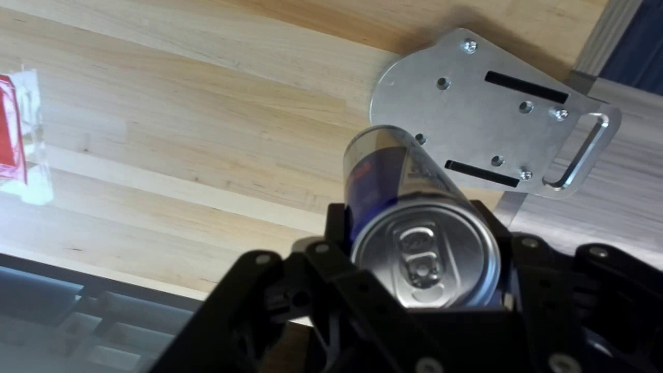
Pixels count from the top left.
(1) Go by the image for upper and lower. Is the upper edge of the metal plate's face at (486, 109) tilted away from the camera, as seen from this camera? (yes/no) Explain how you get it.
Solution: Normal (right, down, forward): (-0.06, 0.44, -0.89)
Result: No.
